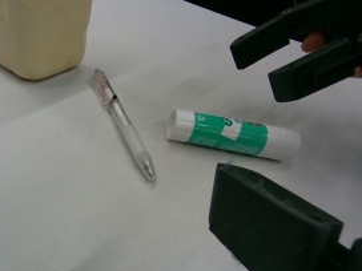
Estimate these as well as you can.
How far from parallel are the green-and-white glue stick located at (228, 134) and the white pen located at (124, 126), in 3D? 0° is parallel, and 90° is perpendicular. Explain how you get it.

Ends: left (168, 123); right (299, 149)
Axis, right to left (right, down, forward): [-0.94, -0.21, -0.28]
Other ends: upper (93, 71); lower (155, 180)
Other axis, lower to upper: [-0.46, -0.65, 0.60]
Result: 66 degrees

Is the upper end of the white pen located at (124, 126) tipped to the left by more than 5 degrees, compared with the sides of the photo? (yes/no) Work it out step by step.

Ends: upper (93, 71); lower (155, 180)
Result: yes

